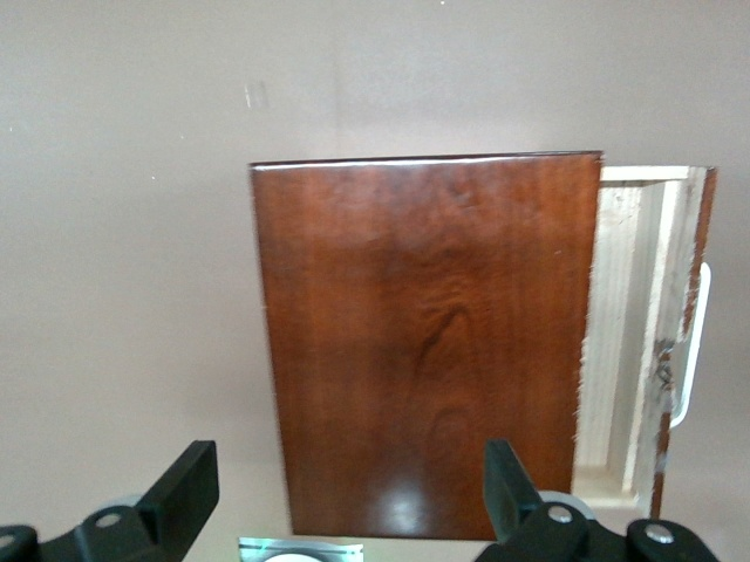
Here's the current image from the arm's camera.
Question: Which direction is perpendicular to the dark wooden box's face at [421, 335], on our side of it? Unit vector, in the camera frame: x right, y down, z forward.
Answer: (-0.09, 0.26, -0.96)

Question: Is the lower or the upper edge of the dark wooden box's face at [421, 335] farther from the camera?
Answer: lower

